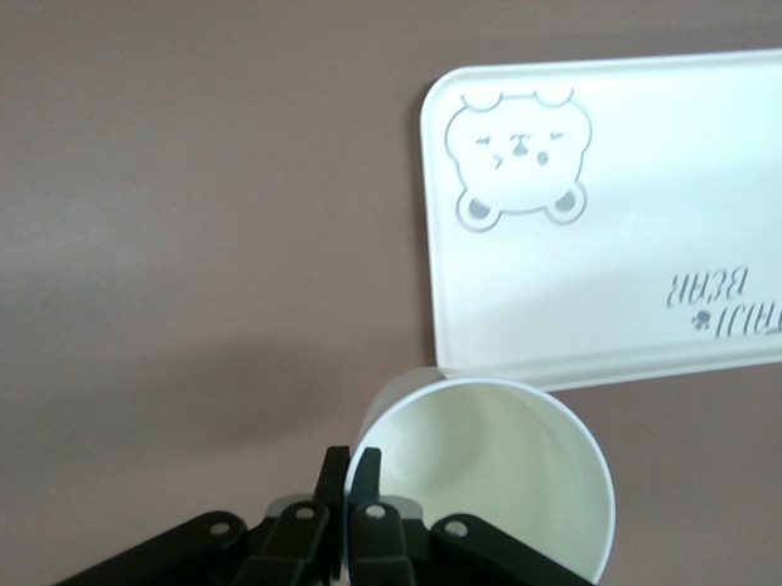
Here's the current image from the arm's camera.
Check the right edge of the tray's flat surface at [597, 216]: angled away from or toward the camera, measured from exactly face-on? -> away from the camera
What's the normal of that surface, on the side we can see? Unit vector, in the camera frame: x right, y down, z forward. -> [0.14, 0.13, -0.98]
